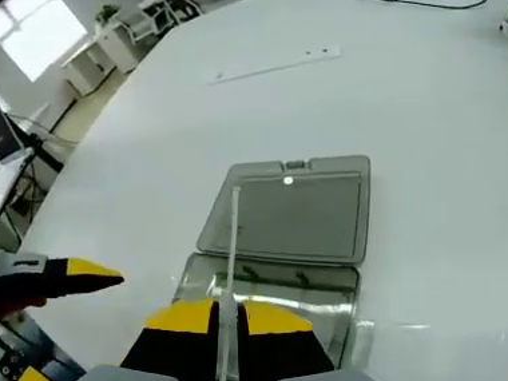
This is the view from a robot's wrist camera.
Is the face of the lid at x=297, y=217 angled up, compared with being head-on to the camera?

Yes.

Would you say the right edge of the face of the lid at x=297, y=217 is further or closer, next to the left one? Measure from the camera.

Closer.

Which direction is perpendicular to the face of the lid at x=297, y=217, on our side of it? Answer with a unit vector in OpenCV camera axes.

x=-0.36, y=-0.60, z=-0.71

